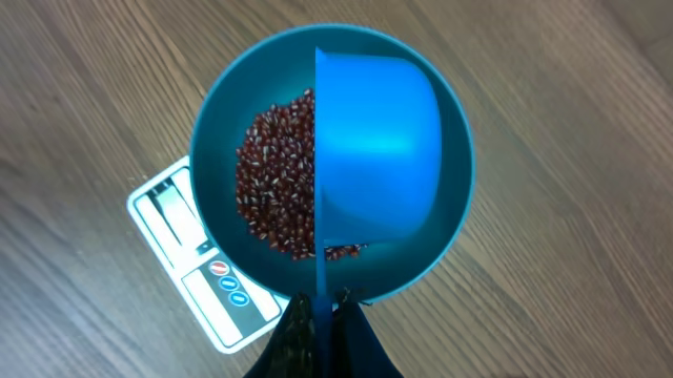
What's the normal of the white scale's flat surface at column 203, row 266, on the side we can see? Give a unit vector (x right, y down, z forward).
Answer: x=-0.01, y=-0.03, z=-1.00
